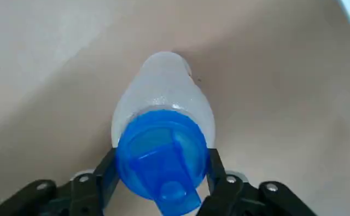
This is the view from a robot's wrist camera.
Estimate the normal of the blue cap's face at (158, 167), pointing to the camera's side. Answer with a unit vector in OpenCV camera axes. (-0.11, 0.07, -0.99)
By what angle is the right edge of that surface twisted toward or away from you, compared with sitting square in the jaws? Toward by 5°.
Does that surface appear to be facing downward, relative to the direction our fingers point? No.
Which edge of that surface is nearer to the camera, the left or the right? Right.
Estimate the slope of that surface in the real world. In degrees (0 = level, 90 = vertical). 18°.
